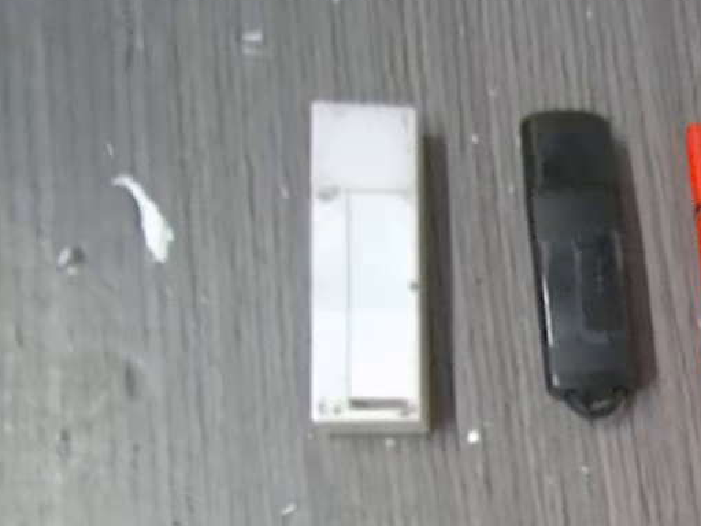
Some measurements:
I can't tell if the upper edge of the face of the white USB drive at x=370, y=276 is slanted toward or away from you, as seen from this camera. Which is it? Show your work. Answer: Normal (right, down, forward): x=-0.24, y=-0.42, z=-0.87
Result: Away.
